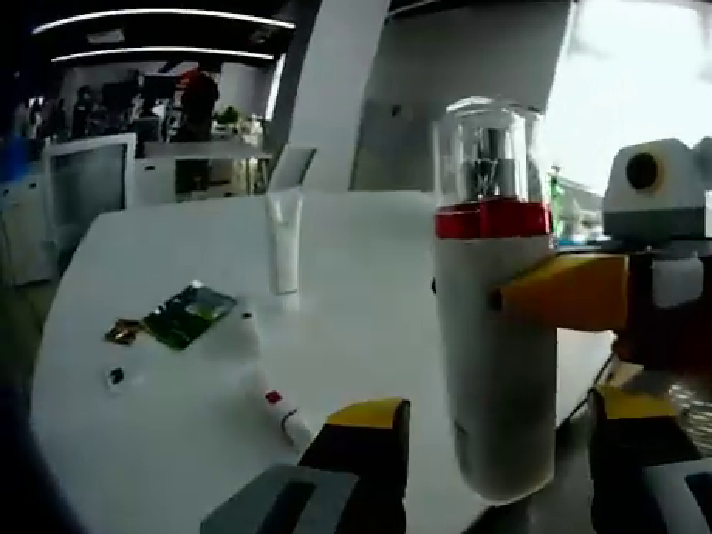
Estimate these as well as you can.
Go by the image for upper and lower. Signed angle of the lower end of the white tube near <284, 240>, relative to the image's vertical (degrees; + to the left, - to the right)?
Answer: 0
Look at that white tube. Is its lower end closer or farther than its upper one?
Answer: farther
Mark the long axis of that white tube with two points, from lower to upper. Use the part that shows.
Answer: <286, 293> and <286, 187>
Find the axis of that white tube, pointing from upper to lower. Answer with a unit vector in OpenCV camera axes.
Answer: [-0.05, 0.94, 0.34]
